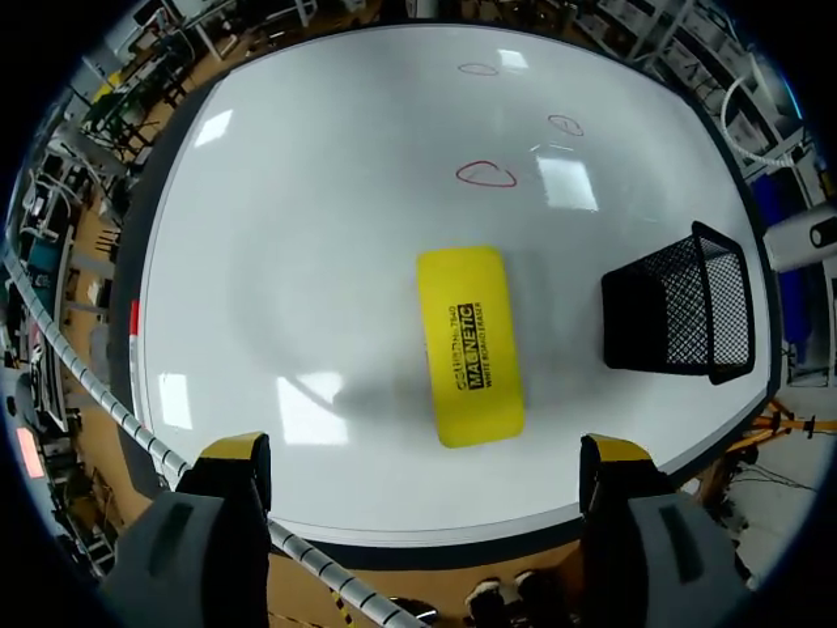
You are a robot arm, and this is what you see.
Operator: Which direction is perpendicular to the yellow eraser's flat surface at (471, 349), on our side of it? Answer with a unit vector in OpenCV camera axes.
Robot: (-0.04, -0.14, -0.99)
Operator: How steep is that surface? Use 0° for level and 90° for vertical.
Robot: 1 degree.
